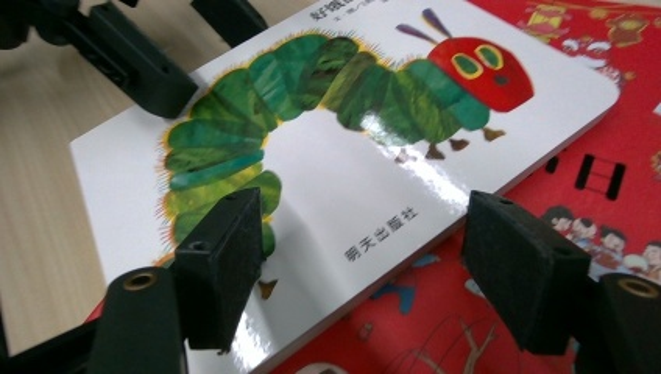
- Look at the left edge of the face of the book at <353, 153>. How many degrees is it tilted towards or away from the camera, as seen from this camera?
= away from the camera by 8°
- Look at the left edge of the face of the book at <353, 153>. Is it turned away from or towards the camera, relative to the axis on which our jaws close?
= away from the camera
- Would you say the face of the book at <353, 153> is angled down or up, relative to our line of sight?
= up
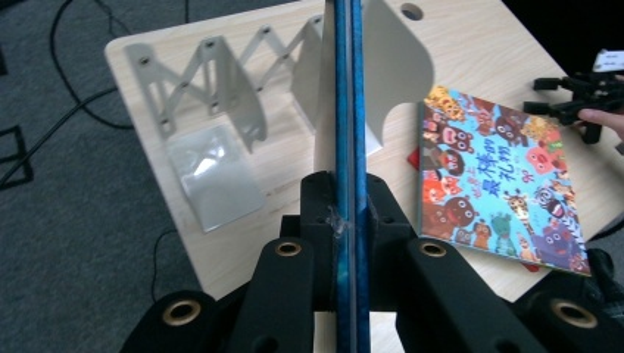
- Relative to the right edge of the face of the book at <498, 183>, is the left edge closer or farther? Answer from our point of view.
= closer
